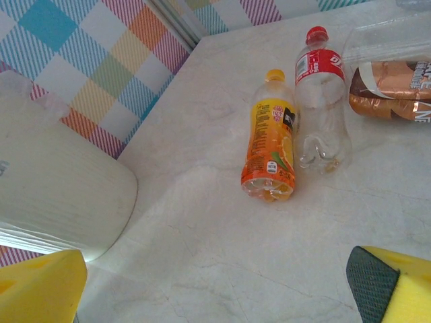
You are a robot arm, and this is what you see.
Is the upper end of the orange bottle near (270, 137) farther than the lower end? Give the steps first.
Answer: Ends: upper (273, 69); lower (267, 201)
Axis, lower to upper (right, down, forward): x=0.14, y=-0.85, z=0.51
Result: yes
